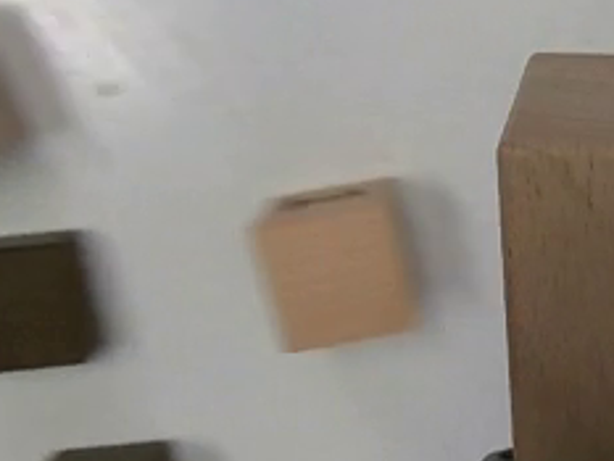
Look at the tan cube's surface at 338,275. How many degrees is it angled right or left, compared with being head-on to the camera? 8 degrees left
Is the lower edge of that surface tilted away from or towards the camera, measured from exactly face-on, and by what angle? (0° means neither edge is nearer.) 15 degrees away from the camera
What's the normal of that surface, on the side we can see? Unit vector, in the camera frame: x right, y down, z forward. (-0.16, 0.22, -0.96)
